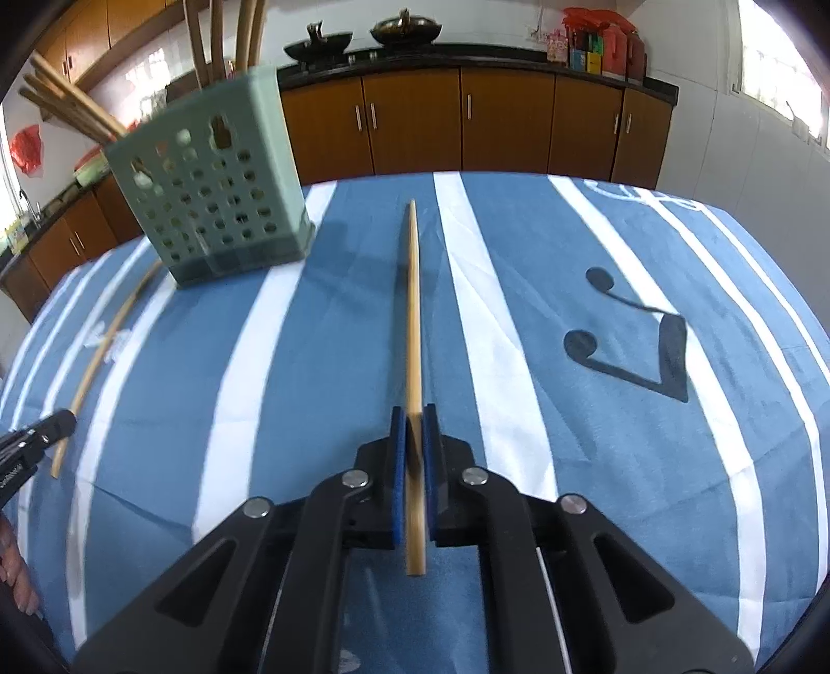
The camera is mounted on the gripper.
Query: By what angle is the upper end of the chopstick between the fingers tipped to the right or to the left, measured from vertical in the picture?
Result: 1° left
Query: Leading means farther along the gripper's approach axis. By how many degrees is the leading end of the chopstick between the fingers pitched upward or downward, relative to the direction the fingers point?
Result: 35° up
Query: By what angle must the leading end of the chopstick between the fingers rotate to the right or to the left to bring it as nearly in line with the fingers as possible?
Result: 0°
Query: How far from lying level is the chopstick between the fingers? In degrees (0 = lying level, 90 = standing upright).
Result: 0°
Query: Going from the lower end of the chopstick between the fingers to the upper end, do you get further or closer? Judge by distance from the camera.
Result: further
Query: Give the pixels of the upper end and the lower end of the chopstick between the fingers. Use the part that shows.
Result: (412, 200) and (416, 575)
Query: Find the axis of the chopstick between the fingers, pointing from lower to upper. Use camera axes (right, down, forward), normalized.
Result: [-0.01, -0.76, 0.65]
